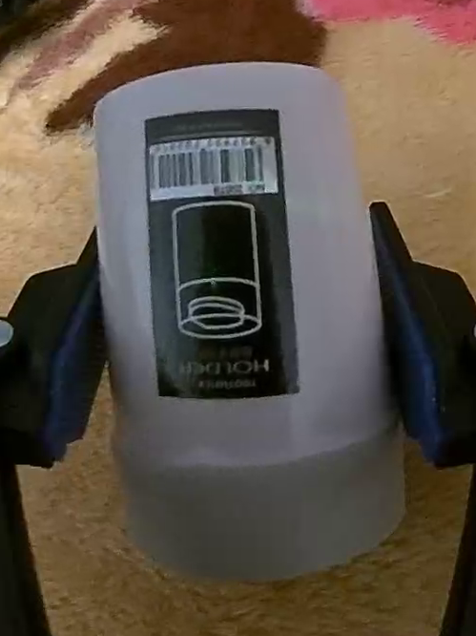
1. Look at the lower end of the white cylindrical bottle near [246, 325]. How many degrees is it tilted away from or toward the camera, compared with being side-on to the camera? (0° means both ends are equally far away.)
6° away
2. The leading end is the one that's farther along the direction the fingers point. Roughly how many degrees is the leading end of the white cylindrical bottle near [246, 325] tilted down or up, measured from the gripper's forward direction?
57° up
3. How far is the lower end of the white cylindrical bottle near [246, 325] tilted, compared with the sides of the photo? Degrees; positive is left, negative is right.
-7
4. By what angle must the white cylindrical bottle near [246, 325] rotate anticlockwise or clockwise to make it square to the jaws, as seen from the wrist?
turn it 8° clockwise
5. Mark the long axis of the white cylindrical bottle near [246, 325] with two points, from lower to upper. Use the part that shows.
[277, 578] and [218, 65]
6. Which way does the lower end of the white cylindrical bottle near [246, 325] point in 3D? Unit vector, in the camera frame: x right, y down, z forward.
[0.11, 0.99, 0.08]
